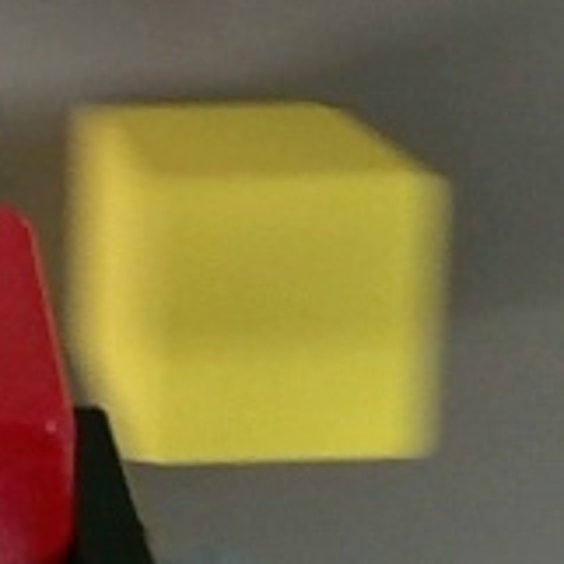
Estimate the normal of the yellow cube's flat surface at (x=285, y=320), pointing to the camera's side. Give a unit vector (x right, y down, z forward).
x=0.25, y=0.28, z=-0.93
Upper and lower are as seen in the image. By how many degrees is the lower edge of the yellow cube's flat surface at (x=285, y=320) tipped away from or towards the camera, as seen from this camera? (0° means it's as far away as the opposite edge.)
18° away from the camera.
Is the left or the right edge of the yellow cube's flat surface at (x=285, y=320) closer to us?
The left edge.
